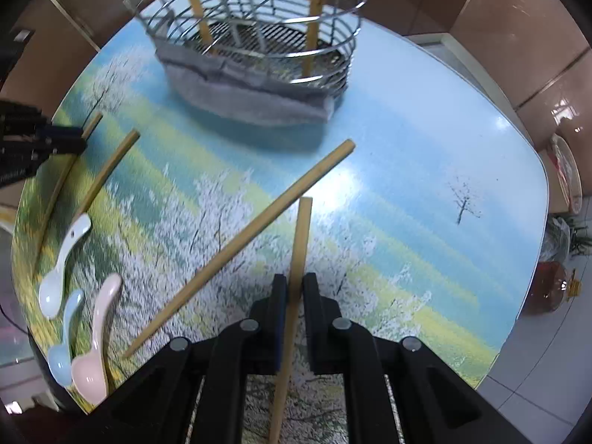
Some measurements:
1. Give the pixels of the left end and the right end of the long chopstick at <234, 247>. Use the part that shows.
<123, 356> and <352, 141>
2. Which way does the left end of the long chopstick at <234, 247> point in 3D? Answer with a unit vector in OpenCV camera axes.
(-0.74, 0.67, -0.05)
